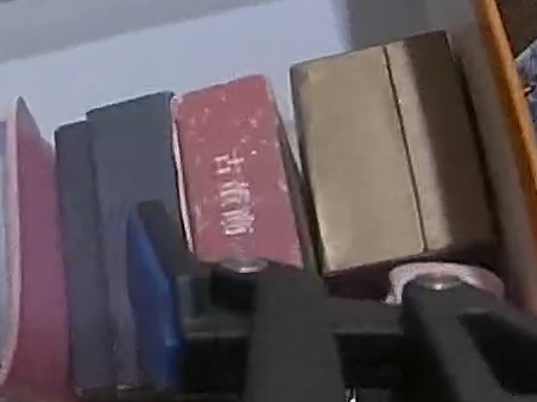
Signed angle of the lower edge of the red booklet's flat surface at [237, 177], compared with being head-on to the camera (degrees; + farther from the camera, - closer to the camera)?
-23
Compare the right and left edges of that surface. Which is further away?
the left edge
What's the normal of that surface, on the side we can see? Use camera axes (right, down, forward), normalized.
(-0.18, -0.36, -0.92)
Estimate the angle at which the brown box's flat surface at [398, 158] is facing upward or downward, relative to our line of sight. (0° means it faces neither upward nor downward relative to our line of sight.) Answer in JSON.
{"direction": "up", "degrees": 26}
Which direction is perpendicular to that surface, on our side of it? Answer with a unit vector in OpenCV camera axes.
(-0.01, -0.39, -0.92)
